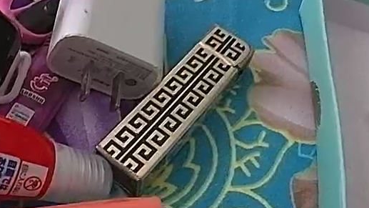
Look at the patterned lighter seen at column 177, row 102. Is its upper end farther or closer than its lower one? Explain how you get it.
Ends: upper column 239, row 34; lower column 114, row 170
Axis, lower to upper (right, down, forward): [0.57, -0.62, 0.55]
Result: Farther
